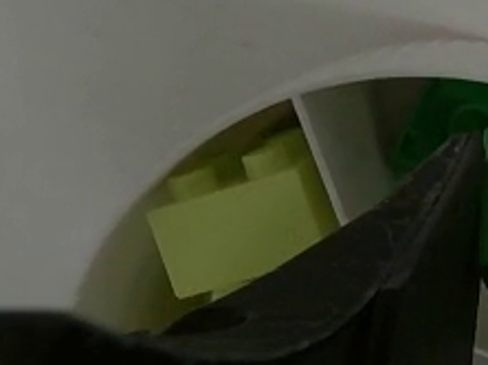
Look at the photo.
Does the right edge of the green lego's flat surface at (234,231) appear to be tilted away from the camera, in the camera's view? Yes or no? No
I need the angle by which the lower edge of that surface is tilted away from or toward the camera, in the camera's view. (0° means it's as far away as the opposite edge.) 17 degrees away
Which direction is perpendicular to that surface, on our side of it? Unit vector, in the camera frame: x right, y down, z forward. x=-0.31, y=0.23, z=-0.92
